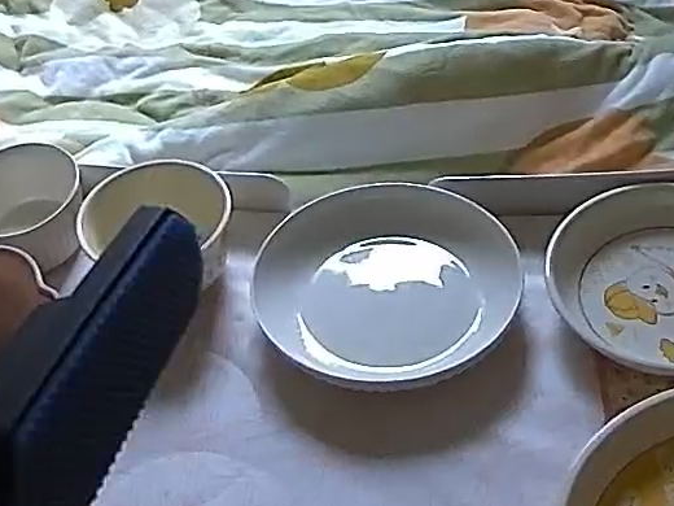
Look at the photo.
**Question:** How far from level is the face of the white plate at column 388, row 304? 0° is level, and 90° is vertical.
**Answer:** 0°.

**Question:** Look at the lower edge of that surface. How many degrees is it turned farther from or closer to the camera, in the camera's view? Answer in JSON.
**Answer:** {"direction": "closer", "degrees": 40}

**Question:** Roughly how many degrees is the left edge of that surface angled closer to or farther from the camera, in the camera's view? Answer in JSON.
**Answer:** {"direction": "farther", "degrees": 8}

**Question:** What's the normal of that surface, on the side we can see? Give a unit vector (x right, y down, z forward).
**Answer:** (-0.14, -0.69, -0.71)

